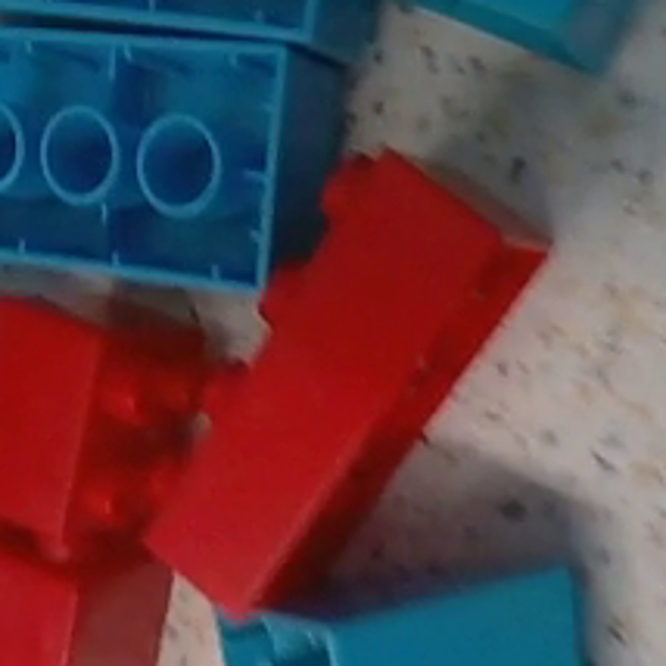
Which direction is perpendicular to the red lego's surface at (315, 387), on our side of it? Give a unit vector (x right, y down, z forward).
(-0.34, 0.01, -0.94)
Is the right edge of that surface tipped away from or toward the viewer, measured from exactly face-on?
toward
